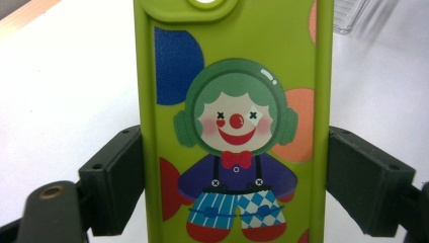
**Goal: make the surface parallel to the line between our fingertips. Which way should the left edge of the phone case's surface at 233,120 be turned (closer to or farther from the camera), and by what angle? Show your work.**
Normal (right, down, forward): x=0.01, y=0.12, z=-0.99
Line between the fingertips: x=1.00, y=0.00, z=0.00
Result: Turn it 1° farther from the camera

